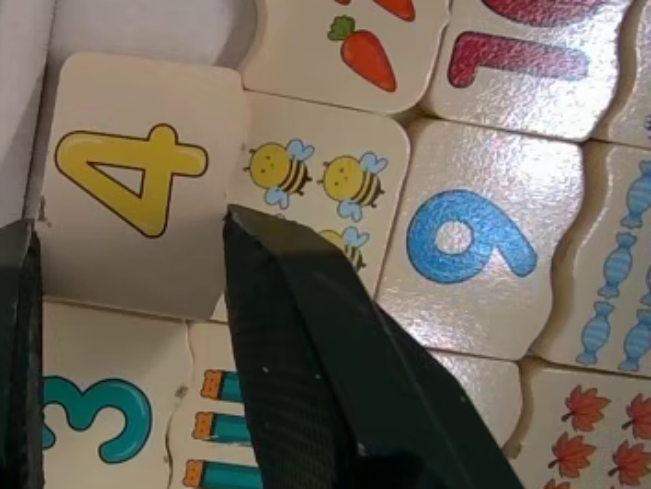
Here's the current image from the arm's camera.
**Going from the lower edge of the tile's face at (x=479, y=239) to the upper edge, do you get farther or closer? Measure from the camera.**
closer

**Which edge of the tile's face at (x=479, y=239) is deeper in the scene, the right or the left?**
the right edge

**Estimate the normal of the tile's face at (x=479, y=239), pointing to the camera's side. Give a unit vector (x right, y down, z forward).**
x=0.34, y=0.28, z=-0.90

